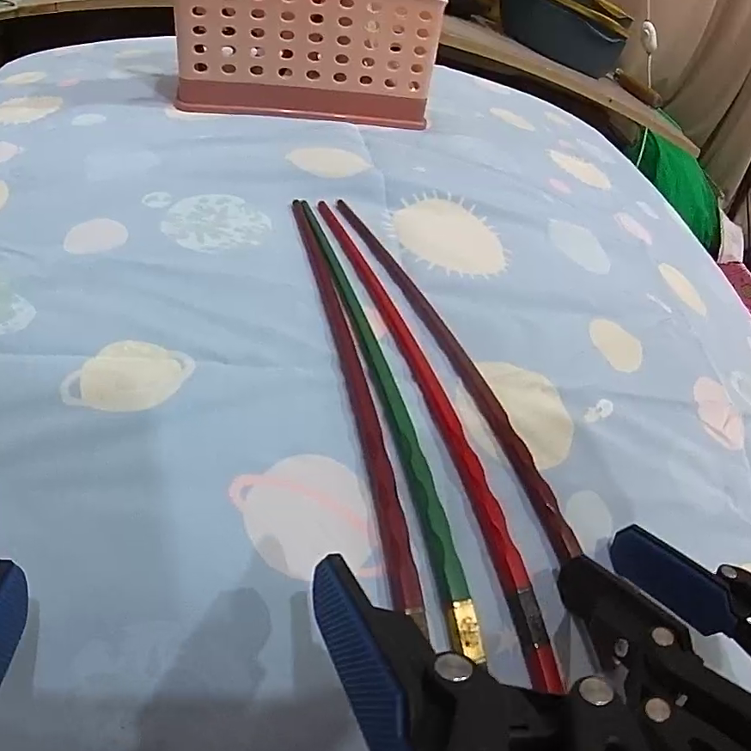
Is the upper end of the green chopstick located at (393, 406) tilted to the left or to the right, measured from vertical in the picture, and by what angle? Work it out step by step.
Ends: upper (302, 201); lower (459, 619)
Result: to the left by 21 deg
